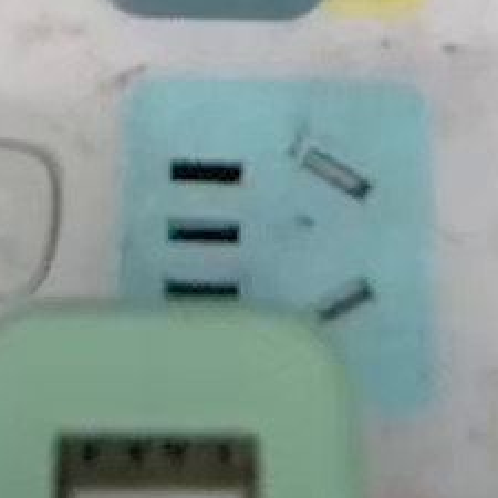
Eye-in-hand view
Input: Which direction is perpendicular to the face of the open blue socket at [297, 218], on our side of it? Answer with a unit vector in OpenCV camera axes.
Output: [0.00, -0.30, -0.95]
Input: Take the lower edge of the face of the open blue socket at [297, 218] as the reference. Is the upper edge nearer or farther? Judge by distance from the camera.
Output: farther
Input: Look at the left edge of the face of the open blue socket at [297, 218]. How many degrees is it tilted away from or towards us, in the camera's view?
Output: 2° towards us
